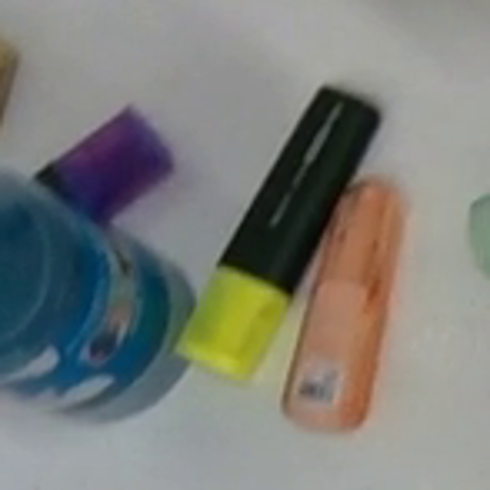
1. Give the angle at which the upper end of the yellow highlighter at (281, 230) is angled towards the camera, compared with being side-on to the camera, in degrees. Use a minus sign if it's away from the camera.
-7
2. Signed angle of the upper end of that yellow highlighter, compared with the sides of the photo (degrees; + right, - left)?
29
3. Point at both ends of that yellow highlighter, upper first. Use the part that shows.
(357, 93) and (204, 369)
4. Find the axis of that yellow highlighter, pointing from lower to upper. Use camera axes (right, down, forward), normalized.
(0.47, -0.88, 0.11)
